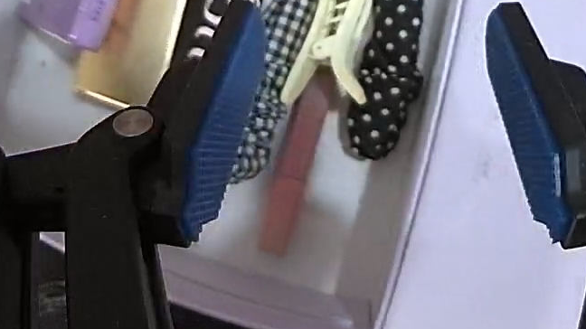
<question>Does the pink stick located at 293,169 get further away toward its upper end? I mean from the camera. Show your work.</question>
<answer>Ends: upper 317,84; lower 269,254
Axis, lower to upper (right, down, forward): x=0.27, y=-0.95, z=-0.18
Result: No.</answer>
